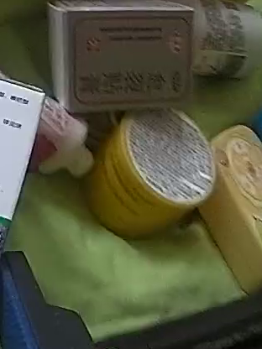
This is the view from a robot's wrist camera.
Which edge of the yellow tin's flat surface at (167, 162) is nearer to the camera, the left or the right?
the left edge

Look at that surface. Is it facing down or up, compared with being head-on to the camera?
up

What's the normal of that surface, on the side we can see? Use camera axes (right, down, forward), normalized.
x=0.52, y=-0.44, z=-0.73

